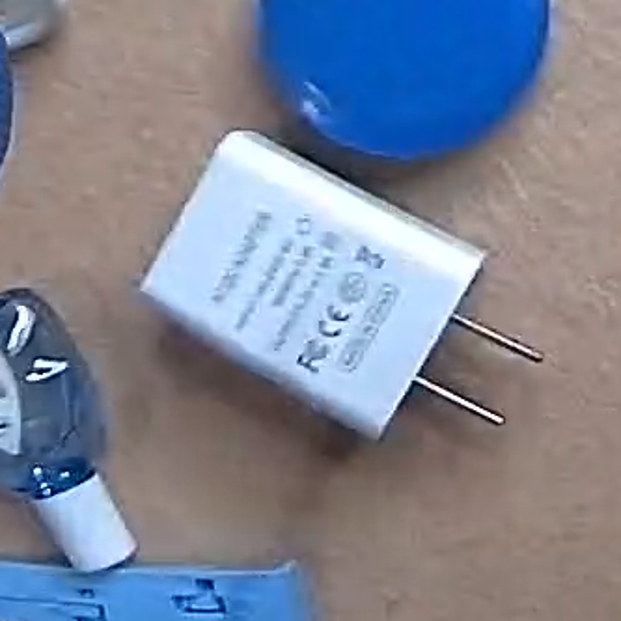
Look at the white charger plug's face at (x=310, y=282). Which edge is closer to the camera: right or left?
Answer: Right
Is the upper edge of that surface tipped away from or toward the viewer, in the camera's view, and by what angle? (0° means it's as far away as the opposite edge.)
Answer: 5° toward
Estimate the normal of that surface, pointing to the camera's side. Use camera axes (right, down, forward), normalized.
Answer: [-0.21, 0.11, -0.97]
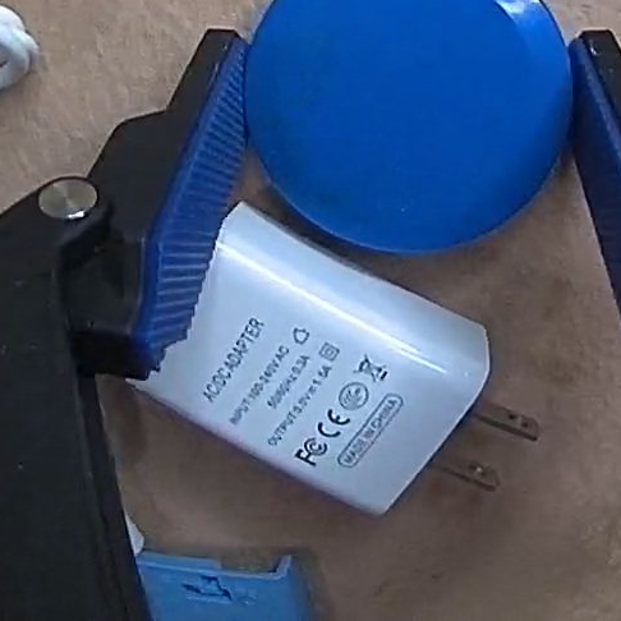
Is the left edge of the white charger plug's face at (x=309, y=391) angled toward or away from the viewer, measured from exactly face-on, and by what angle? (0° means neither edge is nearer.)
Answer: 10° away
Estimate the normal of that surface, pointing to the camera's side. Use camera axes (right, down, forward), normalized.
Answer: [-0.15, 0.38, -0.91]
